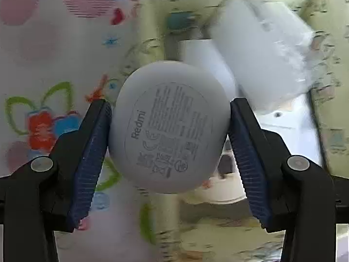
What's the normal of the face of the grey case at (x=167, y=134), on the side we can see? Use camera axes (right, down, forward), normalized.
(0.04, 0.15, -0.99)
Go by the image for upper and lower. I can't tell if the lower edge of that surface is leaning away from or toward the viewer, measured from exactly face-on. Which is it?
away from the viewer
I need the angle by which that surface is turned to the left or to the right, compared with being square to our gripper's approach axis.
1° to the right
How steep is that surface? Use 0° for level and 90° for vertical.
14°
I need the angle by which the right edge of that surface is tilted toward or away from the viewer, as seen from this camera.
1° away from the viewer
